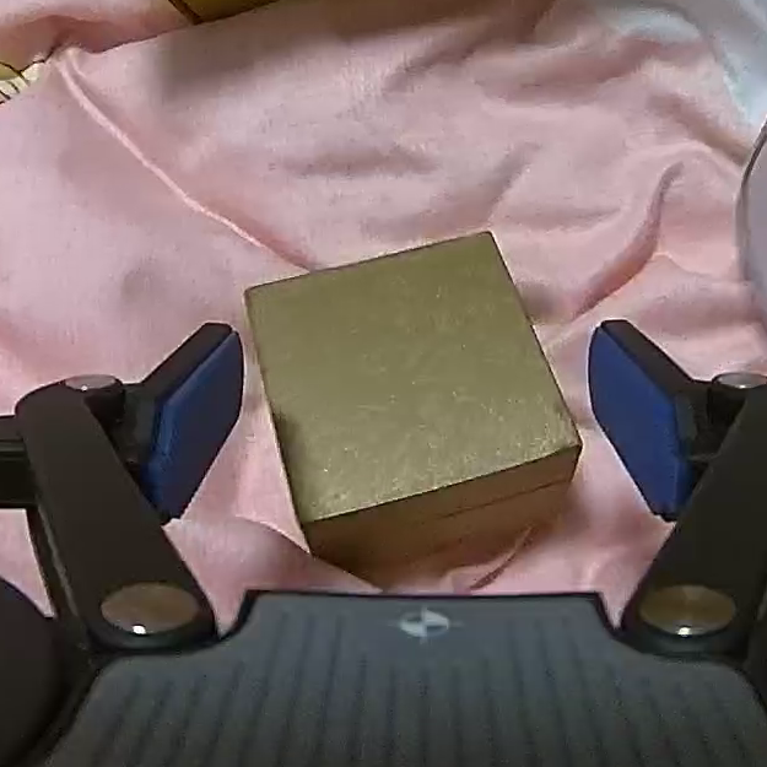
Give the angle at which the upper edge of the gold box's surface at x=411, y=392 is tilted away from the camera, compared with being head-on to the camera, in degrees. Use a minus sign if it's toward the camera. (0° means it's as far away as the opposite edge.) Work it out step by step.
Normal (right, down, forward): (-0.07, -0.43, -0.90)
Result: 25

